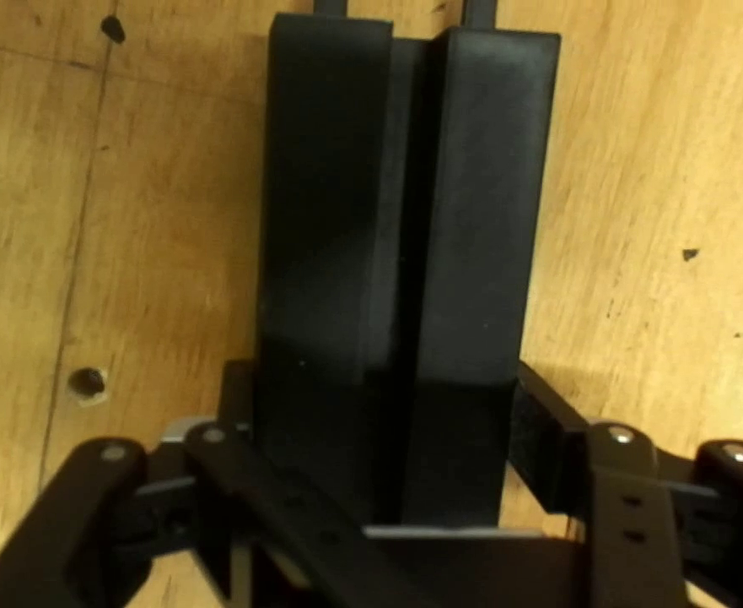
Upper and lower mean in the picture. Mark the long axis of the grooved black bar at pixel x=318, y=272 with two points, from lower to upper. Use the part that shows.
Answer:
x=308, y=517 and x=329, y=13
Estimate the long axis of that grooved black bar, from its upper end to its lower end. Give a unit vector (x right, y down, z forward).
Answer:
x=-0.06, y=0.98, z=0.20
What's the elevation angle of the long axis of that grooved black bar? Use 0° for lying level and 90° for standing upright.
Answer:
4°.
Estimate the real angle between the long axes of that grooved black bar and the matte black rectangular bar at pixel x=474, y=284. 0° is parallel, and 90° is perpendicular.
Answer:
1°.
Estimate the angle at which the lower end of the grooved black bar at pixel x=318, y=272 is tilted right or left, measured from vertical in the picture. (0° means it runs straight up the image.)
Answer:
2° left.
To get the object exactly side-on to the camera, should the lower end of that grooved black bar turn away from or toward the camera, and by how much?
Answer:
Turn it 10° toward the camera.
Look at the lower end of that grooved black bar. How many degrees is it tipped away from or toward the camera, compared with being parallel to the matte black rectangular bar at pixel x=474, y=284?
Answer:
0°.
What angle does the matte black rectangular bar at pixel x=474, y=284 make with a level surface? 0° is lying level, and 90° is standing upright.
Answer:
4°.
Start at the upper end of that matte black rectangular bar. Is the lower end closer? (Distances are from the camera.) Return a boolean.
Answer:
False
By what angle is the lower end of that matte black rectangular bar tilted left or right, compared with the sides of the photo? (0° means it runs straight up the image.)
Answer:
5° left.
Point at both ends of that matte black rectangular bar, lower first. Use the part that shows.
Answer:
x=453, y=531 and x=497, y=25
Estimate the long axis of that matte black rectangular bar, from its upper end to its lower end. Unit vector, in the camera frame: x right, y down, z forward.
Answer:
x=-0.05, y=0.98, z=0.21
